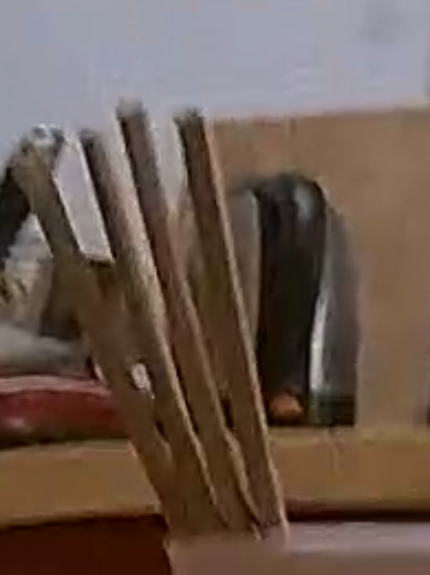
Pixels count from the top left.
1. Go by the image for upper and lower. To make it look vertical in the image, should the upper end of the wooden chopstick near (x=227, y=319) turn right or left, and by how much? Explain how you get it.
Ends: upper (x=190, y=109); lower (x=268, y=531)
Result: Turn it 10 deg right.
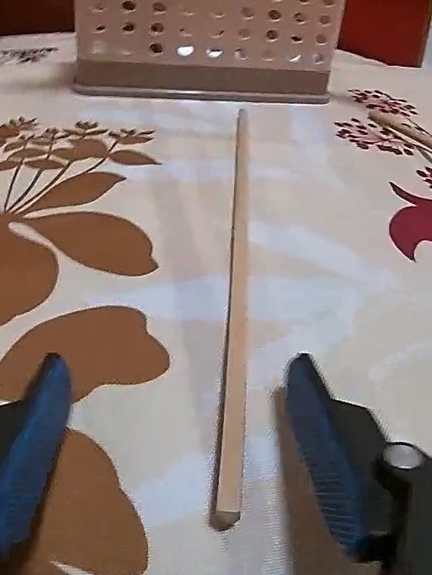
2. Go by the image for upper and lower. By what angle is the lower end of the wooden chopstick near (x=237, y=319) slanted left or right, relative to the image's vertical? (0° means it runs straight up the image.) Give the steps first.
Ends: lower (x=225, y=528); upper (x=241, y=109)
Result: 2 deg left.
